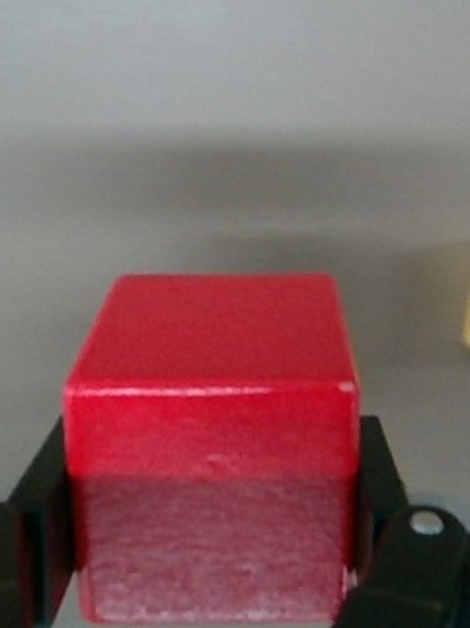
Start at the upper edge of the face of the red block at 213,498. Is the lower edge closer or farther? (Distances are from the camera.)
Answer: farther
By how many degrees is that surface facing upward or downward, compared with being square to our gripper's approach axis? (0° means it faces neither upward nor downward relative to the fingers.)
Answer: down by 6°
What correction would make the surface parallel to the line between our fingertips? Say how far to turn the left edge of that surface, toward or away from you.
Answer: turn it away from me by 1°
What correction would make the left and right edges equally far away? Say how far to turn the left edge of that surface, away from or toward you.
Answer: turn it toward me by 3°
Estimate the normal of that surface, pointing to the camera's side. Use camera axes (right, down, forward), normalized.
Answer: [-0.02, 0.37, -0.93]
